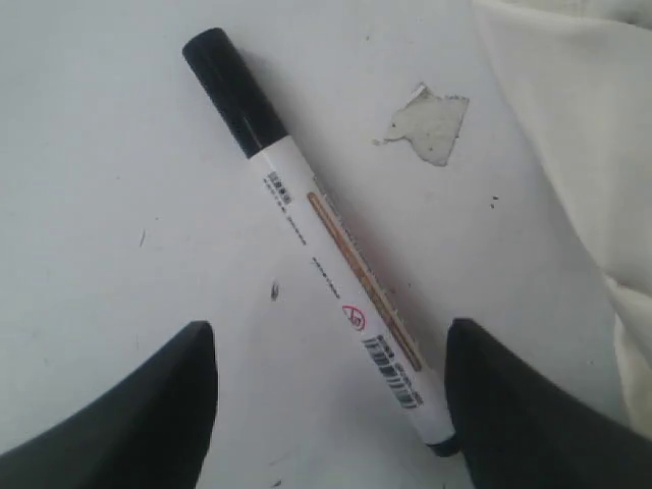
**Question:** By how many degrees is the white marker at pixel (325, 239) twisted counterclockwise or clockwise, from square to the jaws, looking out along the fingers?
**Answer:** 32° counterclockwise

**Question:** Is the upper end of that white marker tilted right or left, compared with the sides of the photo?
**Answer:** left

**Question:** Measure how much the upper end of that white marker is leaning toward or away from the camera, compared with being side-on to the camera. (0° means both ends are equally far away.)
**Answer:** 9° toward the camera

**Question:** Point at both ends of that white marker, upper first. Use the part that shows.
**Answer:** (199, 34) and (456, 451)

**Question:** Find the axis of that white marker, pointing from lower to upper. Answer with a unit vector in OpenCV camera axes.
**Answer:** x=-0.52, y=-0.84, z=-0.14

